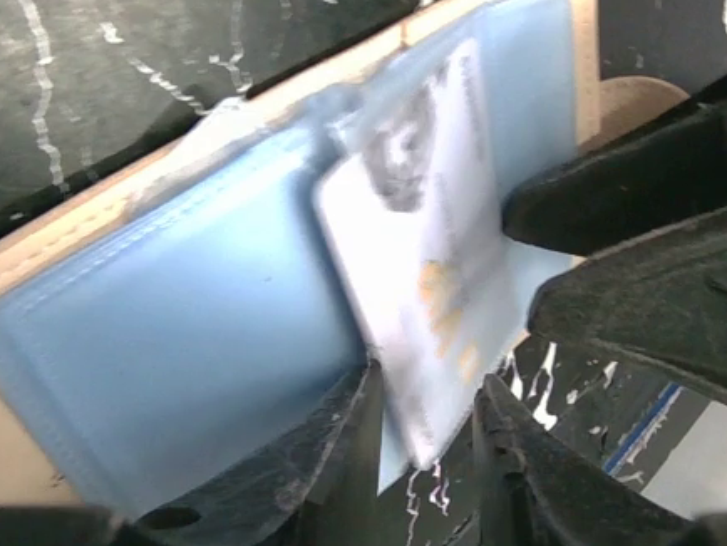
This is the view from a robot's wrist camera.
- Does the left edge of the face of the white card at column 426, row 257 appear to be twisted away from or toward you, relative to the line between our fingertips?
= Toward
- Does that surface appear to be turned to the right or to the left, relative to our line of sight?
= Right
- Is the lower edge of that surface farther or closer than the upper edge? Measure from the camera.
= Farther
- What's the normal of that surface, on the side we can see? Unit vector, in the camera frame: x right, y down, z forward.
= x=0.74, y=0.27, z=-0.61
